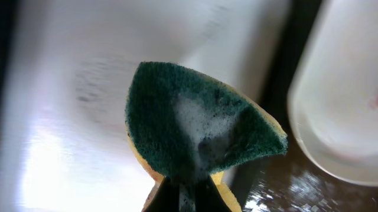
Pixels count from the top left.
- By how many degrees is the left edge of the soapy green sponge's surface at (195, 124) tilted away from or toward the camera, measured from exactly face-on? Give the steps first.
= Normal (right, down, forward): (0.04, -0.13, -0.99)
Result: 4° toward.
